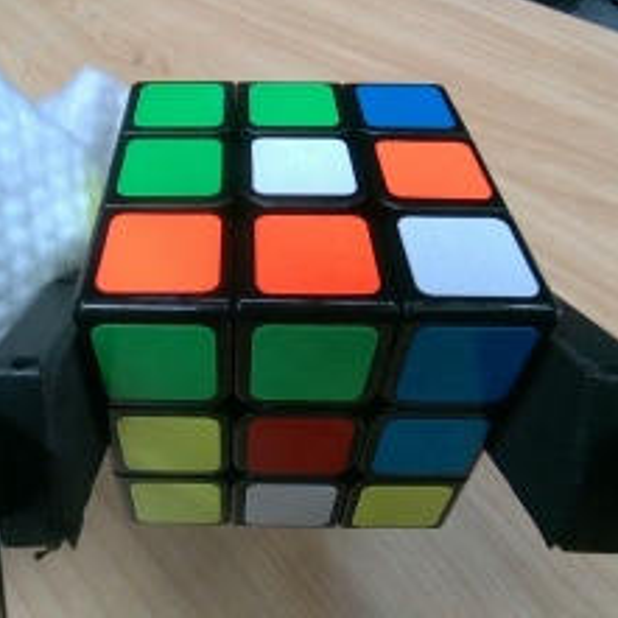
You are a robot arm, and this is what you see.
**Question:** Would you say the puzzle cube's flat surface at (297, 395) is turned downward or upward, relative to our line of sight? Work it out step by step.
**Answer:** Normal (right, down, forward): x=0.12, y=0.68, z=-0.72
Result: Down

